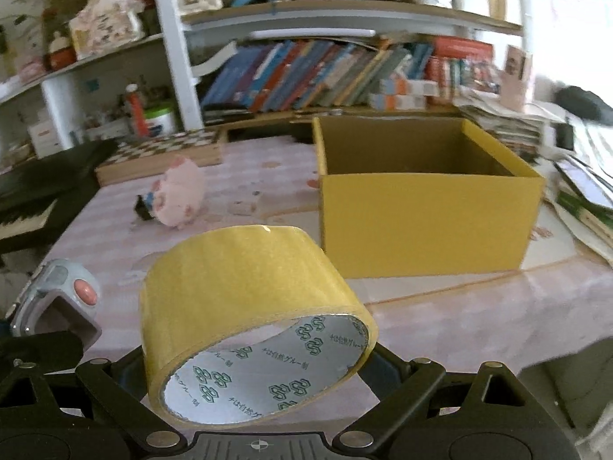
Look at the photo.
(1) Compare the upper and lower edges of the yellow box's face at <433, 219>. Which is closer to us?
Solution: upper
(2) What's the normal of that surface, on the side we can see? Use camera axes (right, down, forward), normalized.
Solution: (0.00, 0.56, -0.83)
